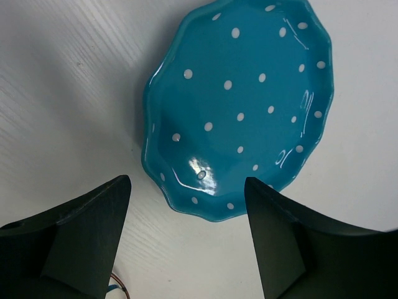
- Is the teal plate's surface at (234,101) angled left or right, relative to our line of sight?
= Right
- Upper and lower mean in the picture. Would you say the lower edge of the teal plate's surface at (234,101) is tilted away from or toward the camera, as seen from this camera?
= Away
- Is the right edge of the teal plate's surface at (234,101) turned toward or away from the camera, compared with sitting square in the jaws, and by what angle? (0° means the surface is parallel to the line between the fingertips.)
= 28 degrees away
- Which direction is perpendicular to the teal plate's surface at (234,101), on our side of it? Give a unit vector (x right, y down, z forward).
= (0.48, 0.37, -0.80)
